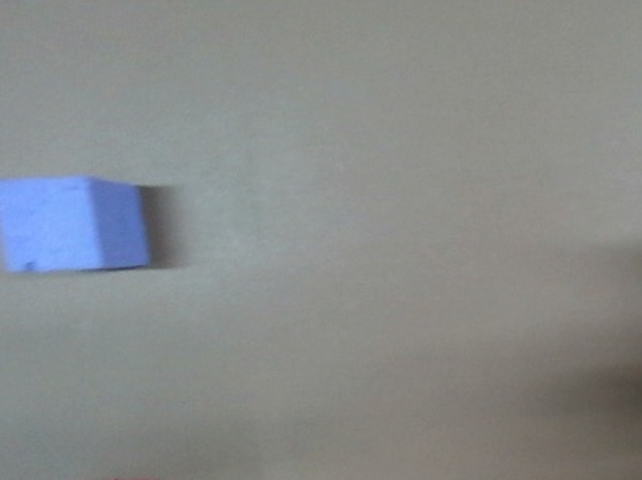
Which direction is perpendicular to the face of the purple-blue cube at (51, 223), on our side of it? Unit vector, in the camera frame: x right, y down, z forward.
(-0.24, 0.01, -0.97)

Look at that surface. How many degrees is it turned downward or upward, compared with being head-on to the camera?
down by 1°

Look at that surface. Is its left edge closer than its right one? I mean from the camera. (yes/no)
no

